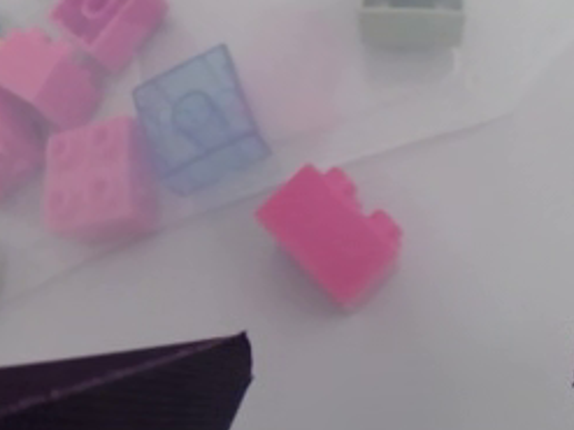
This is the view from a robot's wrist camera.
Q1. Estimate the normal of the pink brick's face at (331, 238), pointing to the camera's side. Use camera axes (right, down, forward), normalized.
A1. [-0.19, -0.21, -0.96]

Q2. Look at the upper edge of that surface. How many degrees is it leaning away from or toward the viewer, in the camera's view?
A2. away by 10 degrees

